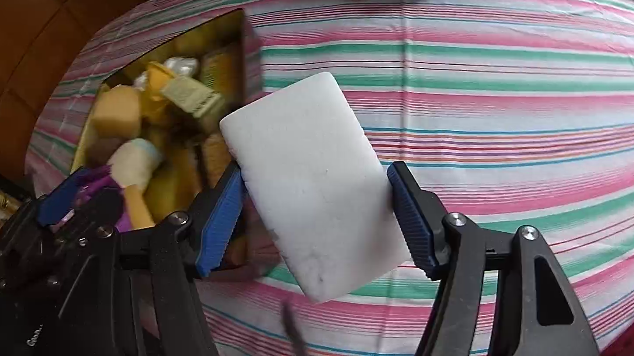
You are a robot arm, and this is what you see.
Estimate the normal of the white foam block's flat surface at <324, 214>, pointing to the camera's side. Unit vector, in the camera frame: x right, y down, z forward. x=0.04, y=0.01, z=-1.00
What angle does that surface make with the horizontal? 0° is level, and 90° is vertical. 26°
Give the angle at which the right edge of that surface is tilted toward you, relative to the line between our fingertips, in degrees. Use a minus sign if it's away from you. -2
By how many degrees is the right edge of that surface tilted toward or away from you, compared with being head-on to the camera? Away by 4°
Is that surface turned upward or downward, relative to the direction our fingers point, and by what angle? Up by 32°
